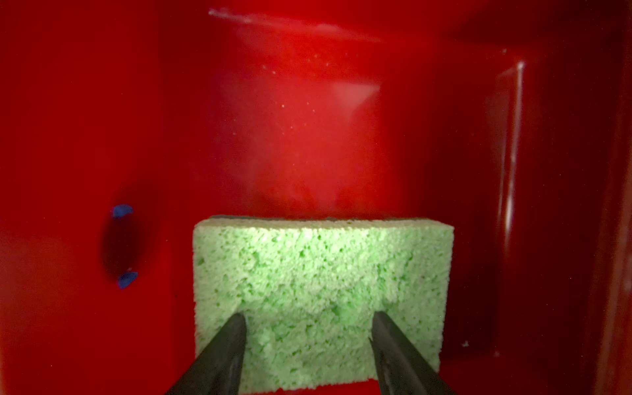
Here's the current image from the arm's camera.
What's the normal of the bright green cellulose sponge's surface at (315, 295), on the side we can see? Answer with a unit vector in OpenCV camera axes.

x=0.18, y=0.07, z=-0.98

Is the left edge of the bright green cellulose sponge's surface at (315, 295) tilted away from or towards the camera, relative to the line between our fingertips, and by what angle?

9° towards

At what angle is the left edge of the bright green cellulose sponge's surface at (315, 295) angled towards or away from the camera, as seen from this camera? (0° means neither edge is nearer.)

11° towards

